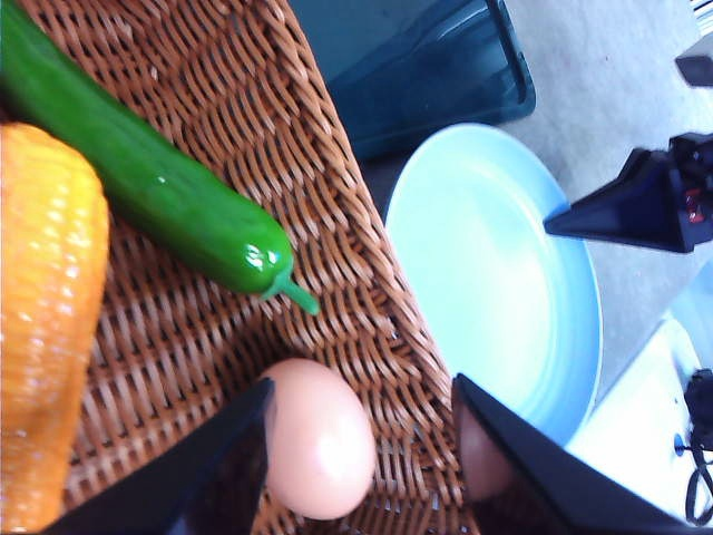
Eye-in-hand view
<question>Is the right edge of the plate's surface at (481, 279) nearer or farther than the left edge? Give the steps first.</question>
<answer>Normal (right, down, forward): [0.59, -0.19, -0.79]
Result: Farther.</answer>
